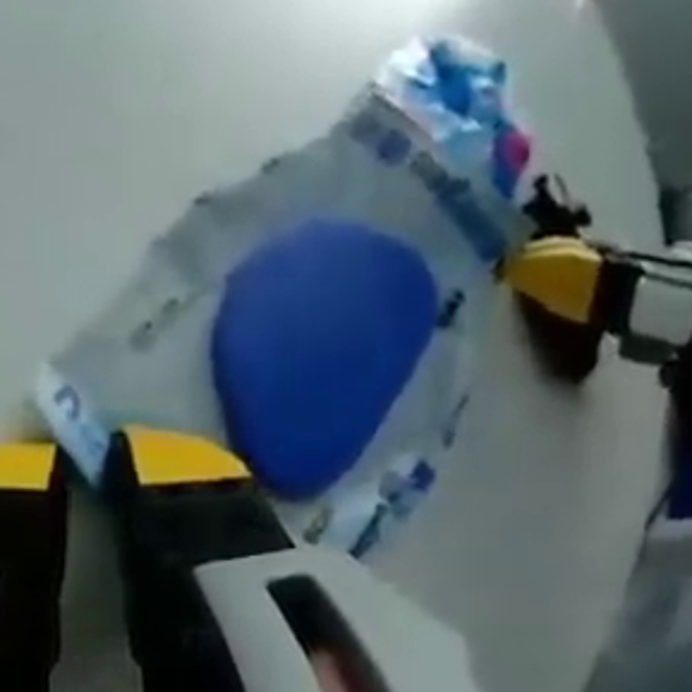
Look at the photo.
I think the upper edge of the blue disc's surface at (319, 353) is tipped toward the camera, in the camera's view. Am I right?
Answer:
no
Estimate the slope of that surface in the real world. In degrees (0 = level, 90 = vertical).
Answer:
0 degrees
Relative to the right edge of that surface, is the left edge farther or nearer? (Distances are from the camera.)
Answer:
nearer
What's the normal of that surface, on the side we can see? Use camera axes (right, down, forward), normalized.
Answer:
x=0.60, y=-0.26, z=-0.75
